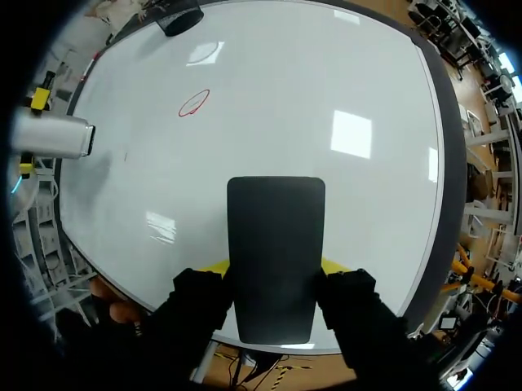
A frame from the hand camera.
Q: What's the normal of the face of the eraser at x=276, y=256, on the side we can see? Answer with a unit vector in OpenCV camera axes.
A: x=-0.04, y=-0.01, z=-1.00
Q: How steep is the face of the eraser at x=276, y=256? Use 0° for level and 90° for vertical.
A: 5°
